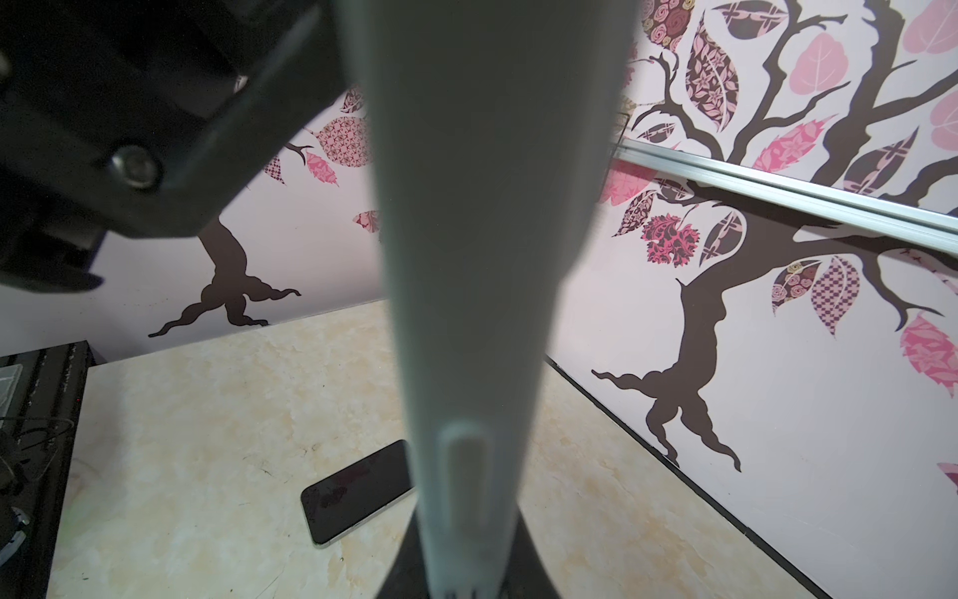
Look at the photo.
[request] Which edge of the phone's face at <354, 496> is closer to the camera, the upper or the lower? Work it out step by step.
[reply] Normal (right, down, forward): [0.18, -0.85, -0.50]
Result: lower
